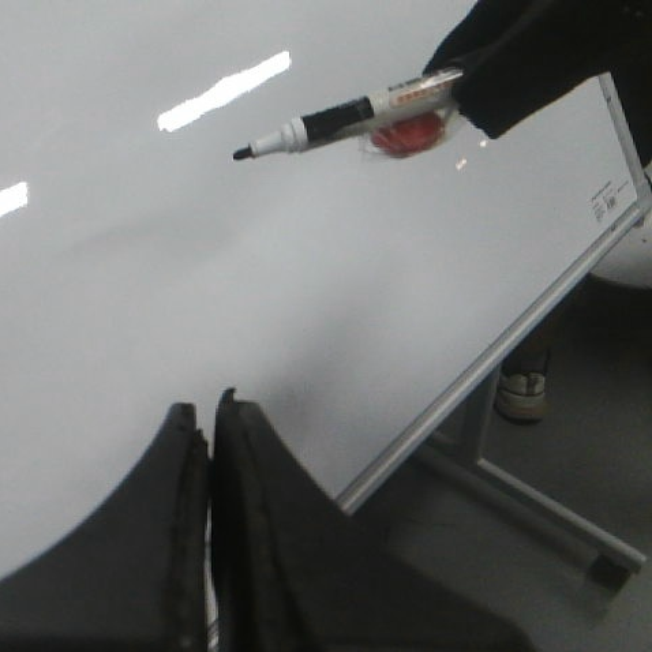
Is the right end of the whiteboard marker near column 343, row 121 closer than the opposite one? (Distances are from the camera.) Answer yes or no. no
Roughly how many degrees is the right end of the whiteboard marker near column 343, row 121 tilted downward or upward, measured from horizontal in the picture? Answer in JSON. {"direction": "up", "degrees": 18}
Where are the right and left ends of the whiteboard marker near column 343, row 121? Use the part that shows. column 464, row 81 and column 233, row 157
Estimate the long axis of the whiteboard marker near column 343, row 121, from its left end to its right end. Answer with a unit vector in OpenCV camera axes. [0.95, -0.30, 0.08]
